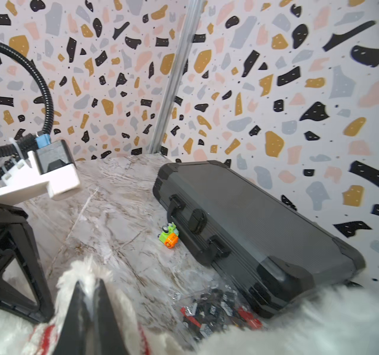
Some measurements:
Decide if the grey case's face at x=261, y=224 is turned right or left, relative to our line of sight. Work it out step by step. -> Normal (right, down, forward): (0.34, -0.84, -0.43)
Result: right
